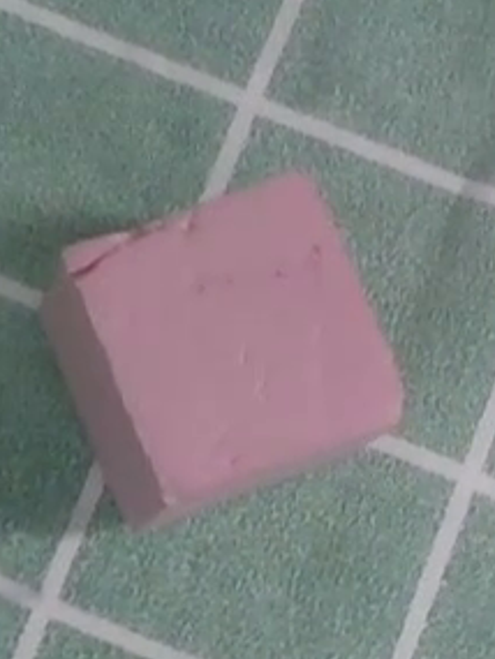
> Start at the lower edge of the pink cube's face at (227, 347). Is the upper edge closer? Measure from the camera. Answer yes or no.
No.
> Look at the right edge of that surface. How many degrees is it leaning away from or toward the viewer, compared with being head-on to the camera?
Away from the viewer by 10 degrees.
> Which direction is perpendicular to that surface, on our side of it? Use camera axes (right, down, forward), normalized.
[0.17, -0.21, -0.96]
